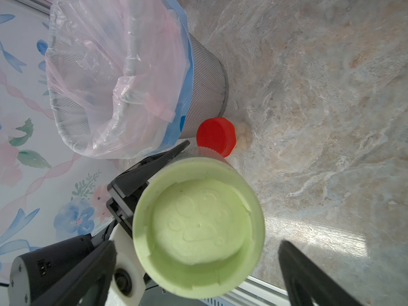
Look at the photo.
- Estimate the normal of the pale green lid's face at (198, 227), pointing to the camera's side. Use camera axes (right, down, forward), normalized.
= [-0.01, 0.12, -0.99]
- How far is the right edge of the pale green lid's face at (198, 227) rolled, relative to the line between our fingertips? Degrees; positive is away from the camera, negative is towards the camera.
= -2
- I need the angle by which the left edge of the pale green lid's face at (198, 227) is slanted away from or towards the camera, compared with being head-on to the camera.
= Away by 2 degrees.
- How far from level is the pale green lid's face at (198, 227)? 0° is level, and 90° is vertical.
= 33 degrees.
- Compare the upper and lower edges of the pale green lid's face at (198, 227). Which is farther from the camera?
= Lower.
